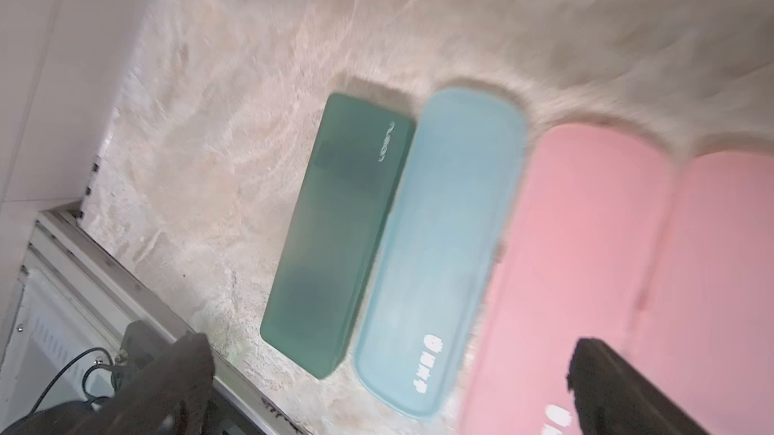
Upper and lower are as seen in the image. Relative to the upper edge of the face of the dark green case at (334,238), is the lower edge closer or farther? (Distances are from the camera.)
farther

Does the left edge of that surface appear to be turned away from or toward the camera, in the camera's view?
away from the camera

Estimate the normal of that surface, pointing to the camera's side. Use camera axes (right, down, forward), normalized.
(-0.37, 0.09, -0.92)

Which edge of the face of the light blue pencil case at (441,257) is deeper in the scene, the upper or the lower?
the lower edge

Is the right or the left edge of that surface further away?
the left edge

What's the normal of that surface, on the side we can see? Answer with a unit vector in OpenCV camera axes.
(-0.41, 0.12, -0.90)

